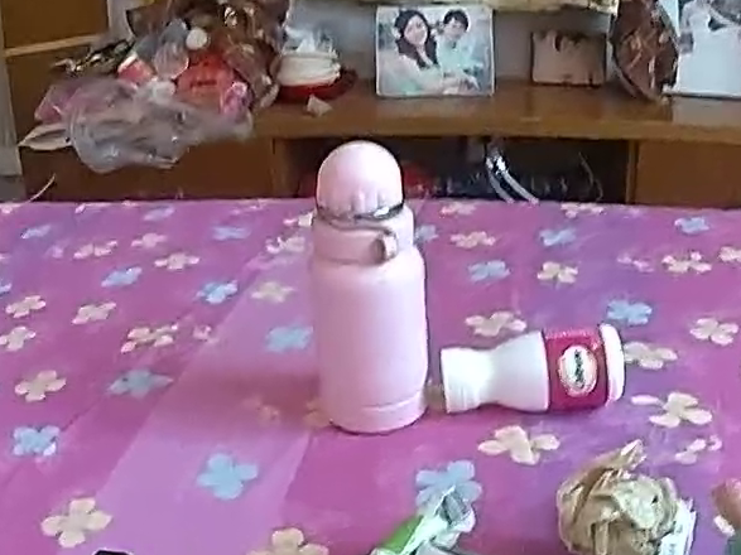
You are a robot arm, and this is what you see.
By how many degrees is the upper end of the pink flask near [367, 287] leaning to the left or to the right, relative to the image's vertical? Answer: 1° to the left
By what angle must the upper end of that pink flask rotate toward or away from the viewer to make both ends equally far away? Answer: Turn it 20° away from the viewer
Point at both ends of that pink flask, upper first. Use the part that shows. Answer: [365, 141] and [372, 433]
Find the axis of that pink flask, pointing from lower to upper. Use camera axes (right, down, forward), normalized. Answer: x=-0.02, y=-0.95, z=-0.32
